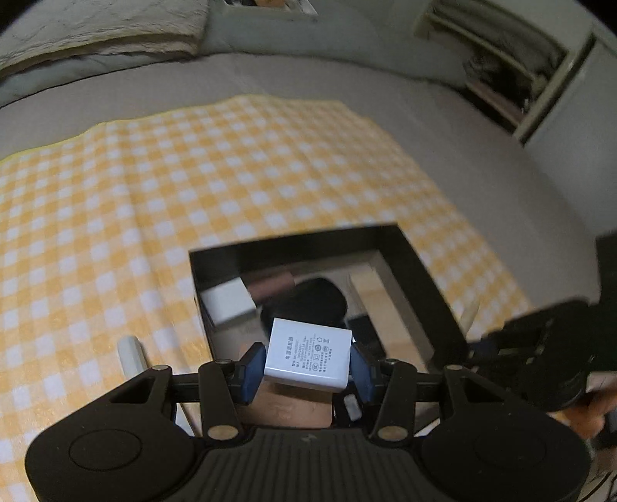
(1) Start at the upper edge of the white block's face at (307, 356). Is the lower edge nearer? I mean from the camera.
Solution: yes
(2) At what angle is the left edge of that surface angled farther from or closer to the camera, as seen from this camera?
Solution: closer by 2 degrees
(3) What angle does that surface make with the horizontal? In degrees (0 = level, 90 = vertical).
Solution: 14 degrees
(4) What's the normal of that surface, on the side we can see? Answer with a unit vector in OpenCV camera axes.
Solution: x=0.04, y=-0.60, z=-0.80
